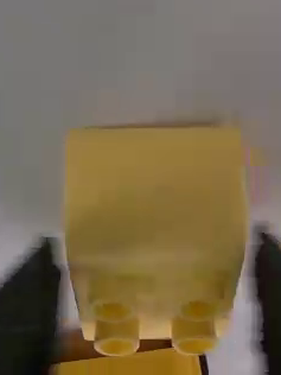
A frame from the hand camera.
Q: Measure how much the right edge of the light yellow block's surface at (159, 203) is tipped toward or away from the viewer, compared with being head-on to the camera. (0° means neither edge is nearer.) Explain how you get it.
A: Normal (right, down, forward): (0.04, -0.11, -0.99)
Result: Away by 4°
